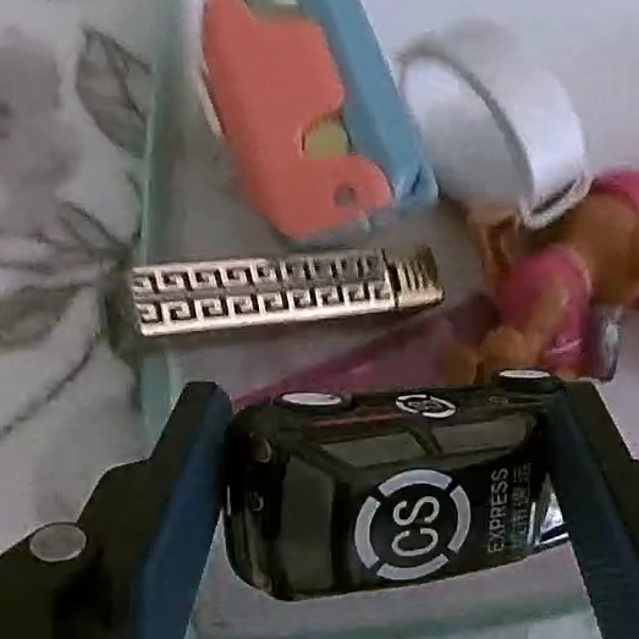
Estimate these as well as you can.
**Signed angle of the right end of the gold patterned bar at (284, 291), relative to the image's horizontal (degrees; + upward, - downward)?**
6

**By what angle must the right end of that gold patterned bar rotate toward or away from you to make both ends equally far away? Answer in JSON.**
{"turn": "toward", "degrees": 30}

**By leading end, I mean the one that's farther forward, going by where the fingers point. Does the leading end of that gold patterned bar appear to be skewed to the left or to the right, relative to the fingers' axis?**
right

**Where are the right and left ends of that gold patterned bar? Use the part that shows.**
(441, 274) and (127, 306)

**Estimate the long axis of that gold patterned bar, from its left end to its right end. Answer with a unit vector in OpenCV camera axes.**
(0.85, -0.11, 0.51)

